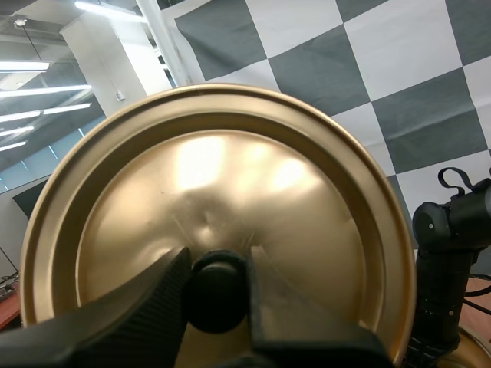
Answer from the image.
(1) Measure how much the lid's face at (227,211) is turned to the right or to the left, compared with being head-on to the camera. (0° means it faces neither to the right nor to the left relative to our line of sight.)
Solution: 6° to the left.
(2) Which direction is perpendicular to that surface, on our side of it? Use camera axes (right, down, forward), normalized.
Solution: (-0.04, -0.11, -0.99)
